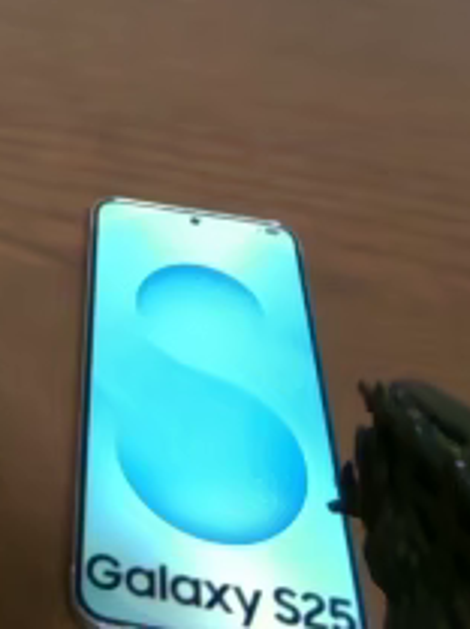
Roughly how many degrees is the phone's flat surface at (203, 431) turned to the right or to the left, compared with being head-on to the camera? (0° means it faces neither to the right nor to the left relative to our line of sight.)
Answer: 18° right.
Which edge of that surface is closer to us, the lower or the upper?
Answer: Lower.
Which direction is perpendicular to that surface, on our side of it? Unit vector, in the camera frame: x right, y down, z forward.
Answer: [0.27, -0.65, -0.71]
